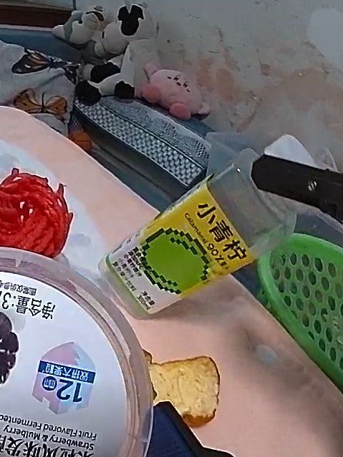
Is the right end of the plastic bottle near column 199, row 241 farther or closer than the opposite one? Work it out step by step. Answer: Ends: right column 283, row 187; left column 113, row 294
Axis, left to right (right, down, forward): [0.70, -0.47, -0.54]
Result: closer
